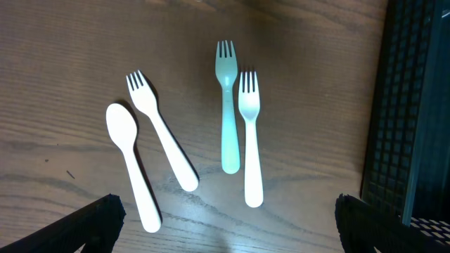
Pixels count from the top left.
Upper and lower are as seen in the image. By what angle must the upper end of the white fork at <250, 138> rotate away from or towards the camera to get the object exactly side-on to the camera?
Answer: Turn it 6 deg away from the camera.
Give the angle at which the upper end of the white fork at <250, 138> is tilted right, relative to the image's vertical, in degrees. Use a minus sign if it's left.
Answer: -3
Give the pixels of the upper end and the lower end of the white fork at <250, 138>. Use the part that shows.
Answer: <247, 71> and <254, 207>
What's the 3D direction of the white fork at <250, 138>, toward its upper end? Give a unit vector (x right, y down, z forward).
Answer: (-0.06, -1.00, -0.04)
